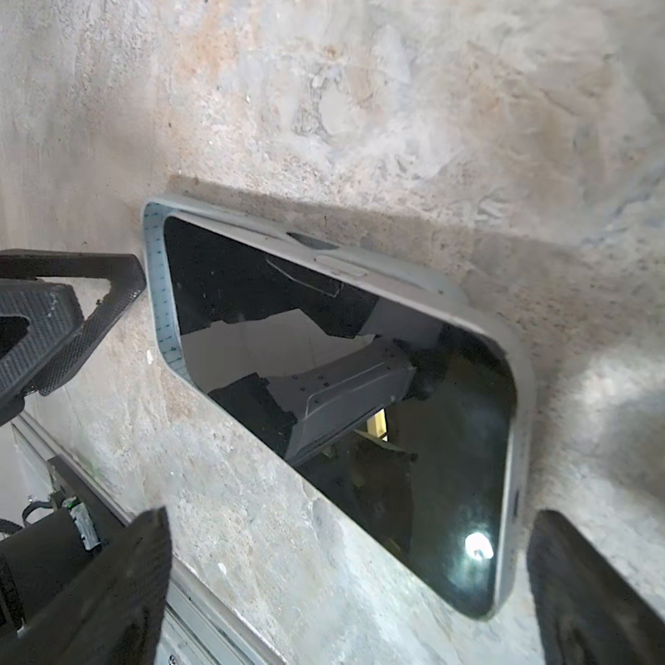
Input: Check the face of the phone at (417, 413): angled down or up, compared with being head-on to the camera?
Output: Down.
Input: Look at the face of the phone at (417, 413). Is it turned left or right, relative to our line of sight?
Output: Left.
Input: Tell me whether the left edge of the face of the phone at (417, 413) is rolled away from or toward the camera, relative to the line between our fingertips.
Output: Away.
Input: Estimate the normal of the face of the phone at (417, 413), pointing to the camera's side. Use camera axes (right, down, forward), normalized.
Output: x=-0.73, y=0.29, z=-0.62
